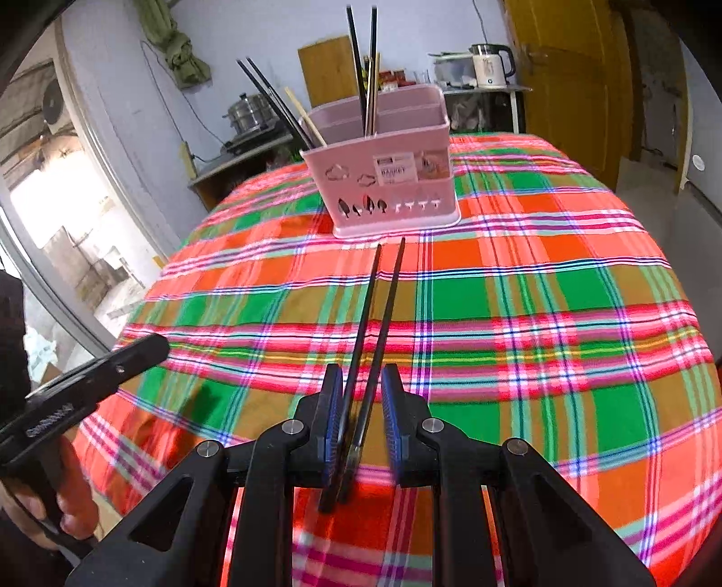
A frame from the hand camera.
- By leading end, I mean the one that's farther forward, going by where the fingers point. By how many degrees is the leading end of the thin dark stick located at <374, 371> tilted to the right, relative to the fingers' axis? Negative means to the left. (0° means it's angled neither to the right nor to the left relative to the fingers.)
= 17
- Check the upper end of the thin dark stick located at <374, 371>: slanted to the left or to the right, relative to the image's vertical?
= To the right
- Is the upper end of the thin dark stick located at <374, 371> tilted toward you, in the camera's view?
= Nope
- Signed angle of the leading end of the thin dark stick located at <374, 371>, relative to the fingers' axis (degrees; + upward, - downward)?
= 37
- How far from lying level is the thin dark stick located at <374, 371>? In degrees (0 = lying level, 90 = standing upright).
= 0 deg
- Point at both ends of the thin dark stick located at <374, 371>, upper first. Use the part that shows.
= <403, 237> and <341, 502>
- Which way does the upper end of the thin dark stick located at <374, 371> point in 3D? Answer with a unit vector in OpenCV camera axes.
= (0.23, -0.75, 0.63)
